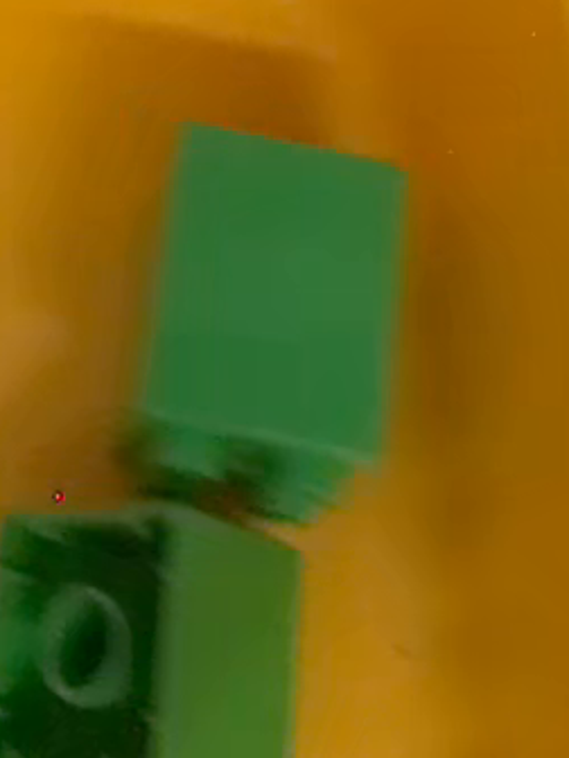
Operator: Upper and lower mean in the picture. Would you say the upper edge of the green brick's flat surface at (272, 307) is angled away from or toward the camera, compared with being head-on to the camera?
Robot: Away.
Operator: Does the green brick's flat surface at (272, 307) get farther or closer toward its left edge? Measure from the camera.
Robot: Closer.
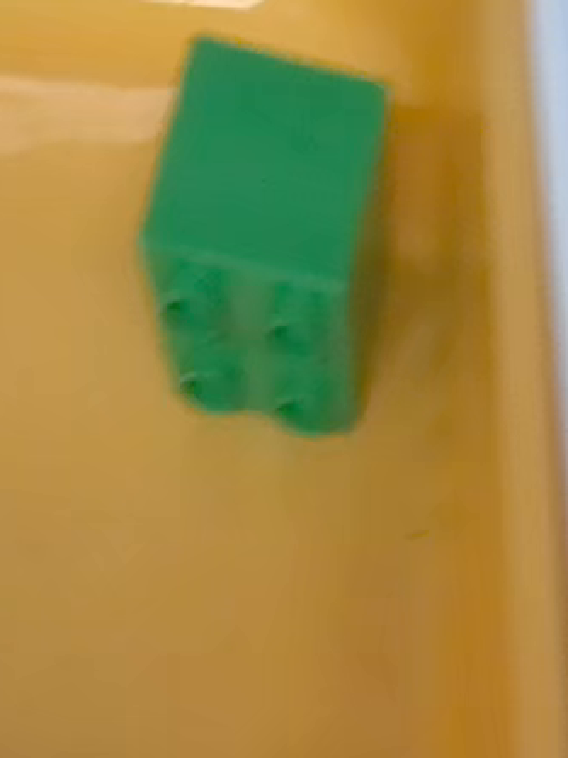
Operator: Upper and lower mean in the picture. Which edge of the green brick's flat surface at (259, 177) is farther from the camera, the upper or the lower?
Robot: Upper.
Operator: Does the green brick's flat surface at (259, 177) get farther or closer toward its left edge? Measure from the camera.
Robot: Farther.
